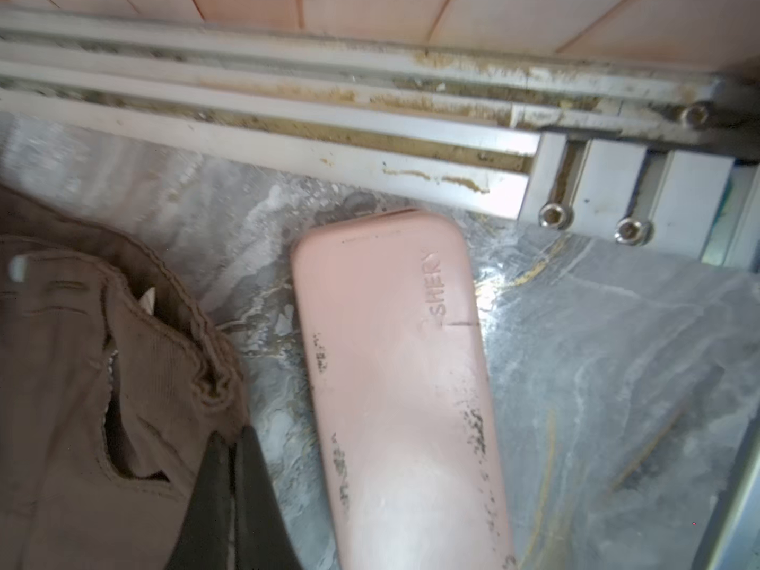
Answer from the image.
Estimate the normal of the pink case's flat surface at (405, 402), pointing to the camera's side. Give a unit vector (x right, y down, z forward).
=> x=0.16, y=0.15, z=-0.98
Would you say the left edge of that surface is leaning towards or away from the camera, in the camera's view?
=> towards the camera
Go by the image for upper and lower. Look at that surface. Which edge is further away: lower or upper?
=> the lower edge
